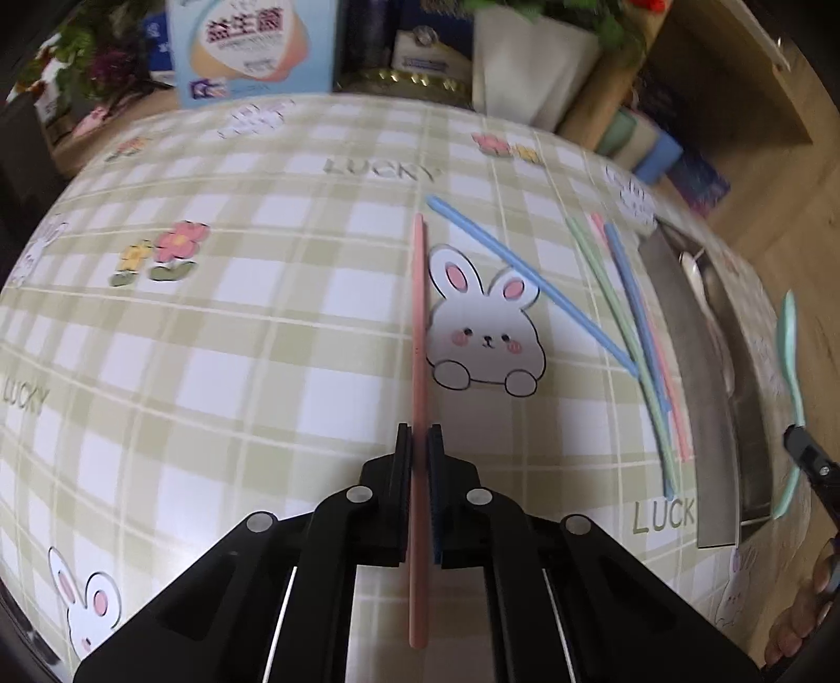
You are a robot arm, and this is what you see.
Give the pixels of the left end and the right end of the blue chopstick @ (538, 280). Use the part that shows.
(426, 197) and (639, 376)
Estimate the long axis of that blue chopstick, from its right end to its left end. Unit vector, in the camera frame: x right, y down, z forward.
(-0.74, -0.65, 0.17)
